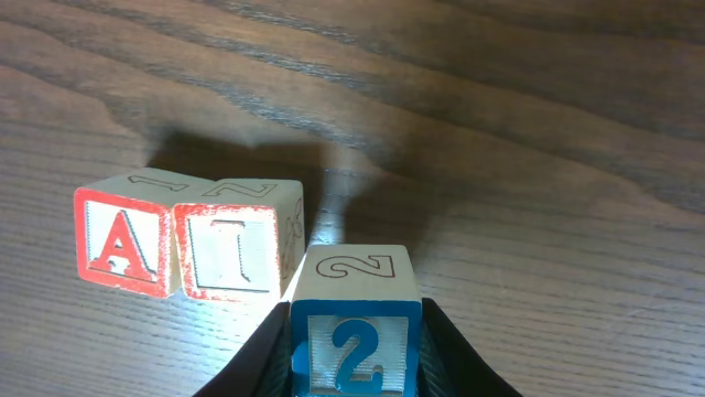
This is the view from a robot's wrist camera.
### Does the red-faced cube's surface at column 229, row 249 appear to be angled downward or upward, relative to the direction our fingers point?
Up.

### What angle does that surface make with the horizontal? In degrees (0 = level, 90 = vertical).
2 deg.

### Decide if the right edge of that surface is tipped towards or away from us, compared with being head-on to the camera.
Towards.

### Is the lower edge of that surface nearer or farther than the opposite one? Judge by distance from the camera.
Farther.

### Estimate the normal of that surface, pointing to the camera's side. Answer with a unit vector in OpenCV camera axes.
x=-0.12, y=0.25, z=-0.96

